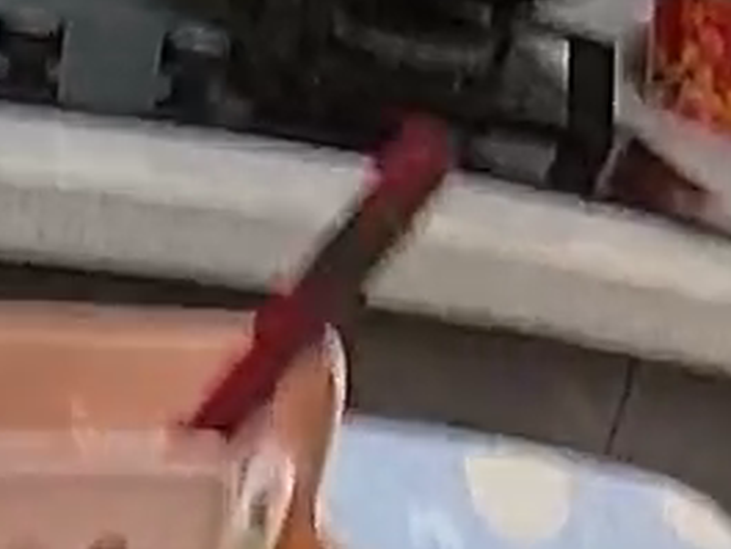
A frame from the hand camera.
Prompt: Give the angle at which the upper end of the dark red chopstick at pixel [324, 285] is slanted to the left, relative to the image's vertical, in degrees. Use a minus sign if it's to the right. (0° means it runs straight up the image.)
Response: -38

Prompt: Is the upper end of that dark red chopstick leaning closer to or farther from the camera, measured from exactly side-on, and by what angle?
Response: 7° closer

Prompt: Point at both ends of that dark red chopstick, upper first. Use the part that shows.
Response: [445, 130] and [202, 440]

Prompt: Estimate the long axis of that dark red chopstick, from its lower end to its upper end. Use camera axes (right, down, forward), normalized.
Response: (0.63, -0.77, -0.09)

